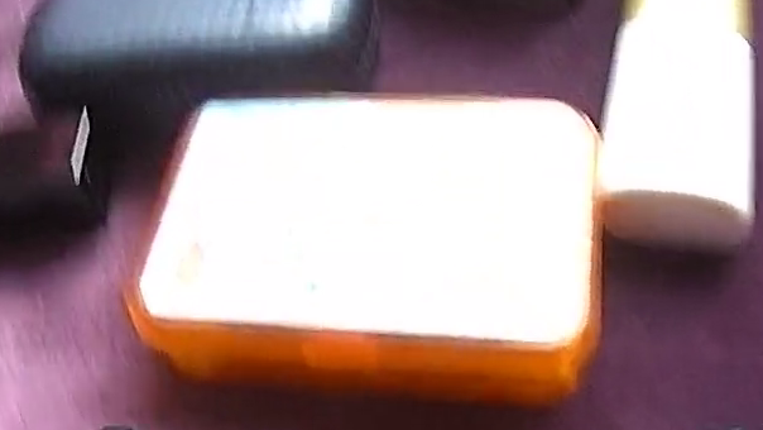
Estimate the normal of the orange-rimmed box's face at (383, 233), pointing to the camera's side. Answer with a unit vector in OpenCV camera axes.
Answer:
(-0.15, -0.59, -0.80)
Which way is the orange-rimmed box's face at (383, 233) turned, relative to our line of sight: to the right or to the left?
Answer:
left
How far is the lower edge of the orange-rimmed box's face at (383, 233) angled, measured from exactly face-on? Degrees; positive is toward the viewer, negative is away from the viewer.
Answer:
35
